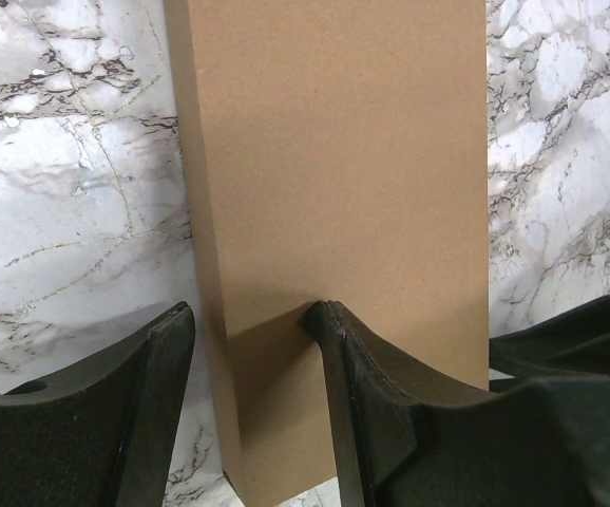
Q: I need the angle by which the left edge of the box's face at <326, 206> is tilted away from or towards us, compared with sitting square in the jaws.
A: 26 degrees towards
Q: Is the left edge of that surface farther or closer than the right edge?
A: closer
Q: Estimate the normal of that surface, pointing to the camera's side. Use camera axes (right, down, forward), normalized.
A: (0.50, 0.10, -0.86)
